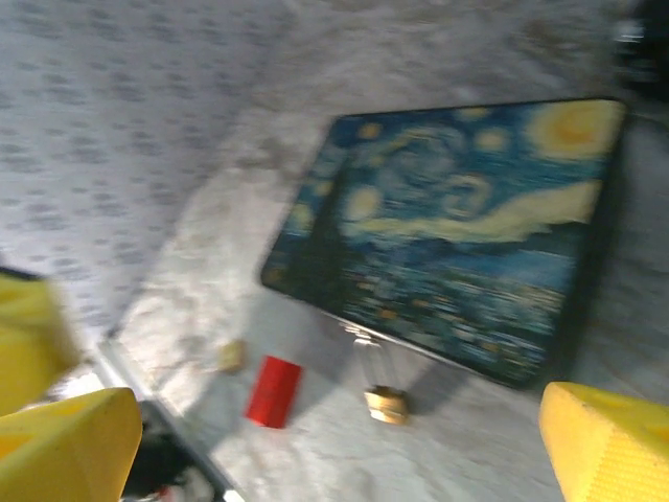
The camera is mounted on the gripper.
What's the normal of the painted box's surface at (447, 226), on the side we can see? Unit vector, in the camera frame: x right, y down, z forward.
x=-0.59, y=-0.40, z=-0.70

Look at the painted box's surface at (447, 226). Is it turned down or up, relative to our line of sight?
up

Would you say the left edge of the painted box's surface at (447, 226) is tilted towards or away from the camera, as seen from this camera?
away

